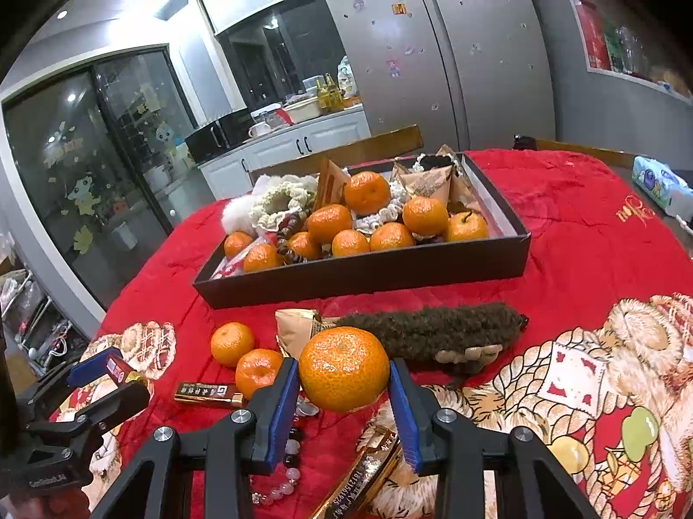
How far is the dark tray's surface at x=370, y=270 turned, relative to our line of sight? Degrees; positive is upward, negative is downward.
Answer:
-42
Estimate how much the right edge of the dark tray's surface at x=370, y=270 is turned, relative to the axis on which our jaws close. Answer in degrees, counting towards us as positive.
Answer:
7
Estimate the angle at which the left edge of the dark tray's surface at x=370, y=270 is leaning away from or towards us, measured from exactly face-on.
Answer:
Away from us by 4°
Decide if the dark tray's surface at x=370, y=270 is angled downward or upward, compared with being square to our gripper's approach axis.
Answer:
Downward
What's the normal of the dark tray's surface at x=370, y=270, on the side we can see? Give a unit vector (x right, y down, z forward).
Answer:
[-0.12, 0.64, -0.76]
